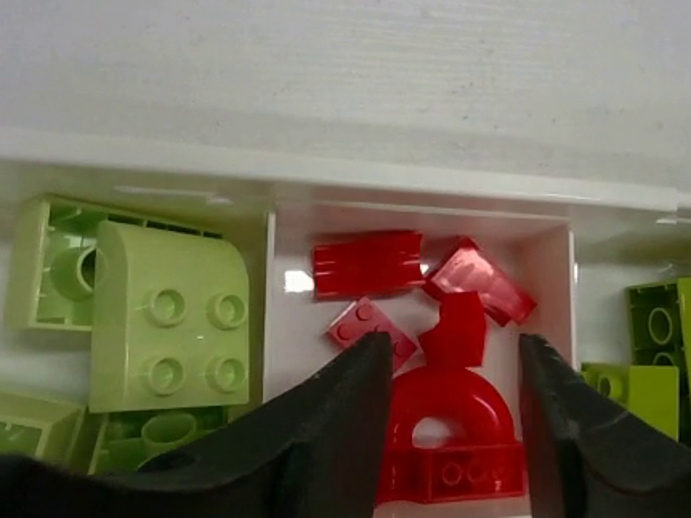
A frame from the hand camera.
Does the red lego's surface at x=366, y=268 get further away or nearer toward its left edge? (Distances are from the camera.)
further away

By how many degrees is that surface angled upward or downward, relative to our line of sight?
down by 4°

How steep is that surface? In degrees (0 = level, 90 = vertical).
20°

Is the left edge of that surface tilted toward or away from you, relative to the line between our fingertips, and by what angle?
toward by 3°

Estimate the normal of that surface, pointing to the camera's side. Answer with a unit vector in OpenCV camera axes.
x=-0.17, y=0.06, z=-0.98

